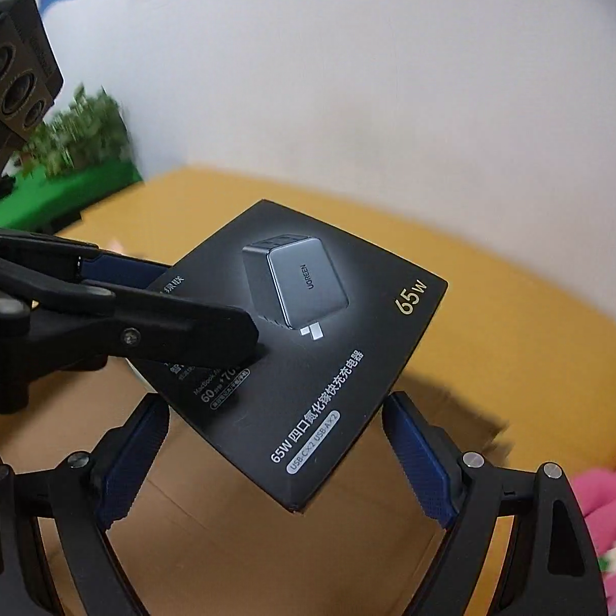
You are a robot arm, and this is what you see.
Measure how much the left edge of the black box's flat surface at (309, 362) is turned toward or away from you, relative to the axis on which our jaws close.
1° toward.
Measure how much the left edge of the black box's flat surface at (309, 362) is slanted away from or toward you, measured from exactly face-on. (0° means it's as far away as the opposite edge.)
8° toward.
